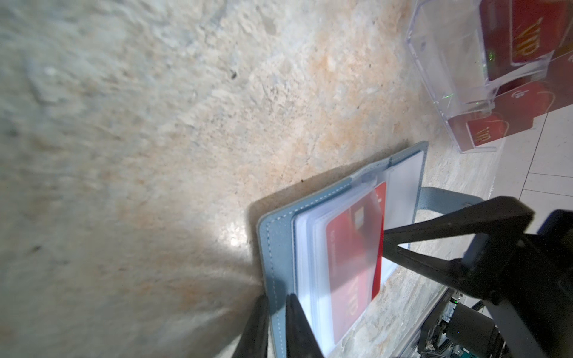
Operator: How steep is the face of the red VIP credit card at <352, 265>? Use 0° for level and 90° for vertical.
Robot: 1°
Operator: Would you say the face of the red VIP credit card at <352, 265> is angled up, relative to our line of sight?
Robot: No
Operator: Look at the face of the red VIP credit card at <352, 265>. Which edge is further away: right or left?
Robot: Right
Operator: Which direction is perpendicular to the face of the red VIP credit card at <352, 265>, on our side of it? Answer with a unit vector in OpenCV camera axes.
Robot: x=0.61, y=0.17, z=-0.77
